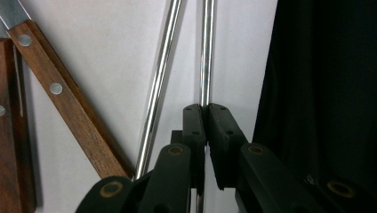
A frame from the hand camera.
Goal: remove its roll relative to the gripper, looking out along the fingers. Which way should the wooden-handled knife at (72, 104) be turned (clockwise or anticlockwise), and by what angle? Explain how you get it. Ends: upper (2, 0); lower (123, 183)
Axis, lower to upper (right, down, forward): x=-0.50, y=-0.86, z=-0.10
Fingers: x=0.00, y=-0.30, z=0.95
Result: Turn it clockwise by 31 deg.
